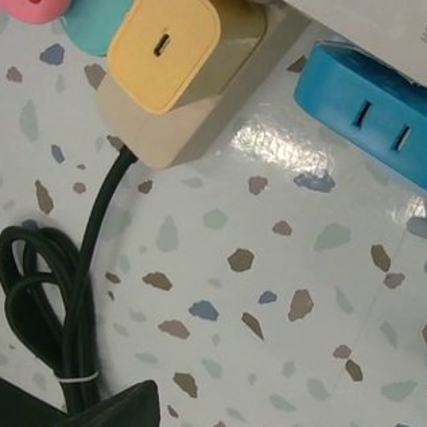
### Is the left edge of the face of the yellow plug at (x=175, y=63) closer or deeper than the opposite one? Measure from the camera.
deeper

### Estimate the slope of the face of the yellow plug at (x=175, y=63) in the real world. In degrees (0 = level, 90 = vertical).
4°

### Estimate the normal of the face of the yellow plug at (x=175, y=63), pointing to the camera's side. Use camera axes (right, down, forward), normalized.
[-0.43, 0.31, -0.85]

